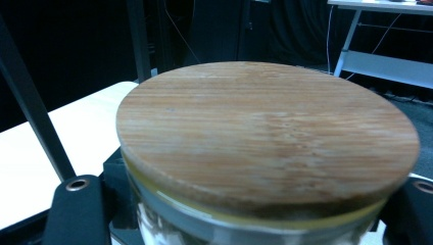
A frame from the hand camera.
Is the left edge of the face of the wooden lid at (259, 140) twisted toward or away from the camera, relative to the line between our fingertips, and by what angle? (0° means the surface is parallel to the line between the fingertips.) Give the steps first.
Normal (right, down, forward): [0.03, -0.82, -0.57]
Line between the fingertips: [1.00, 0.01, 0.01]
Result: 1 degree toward the camera
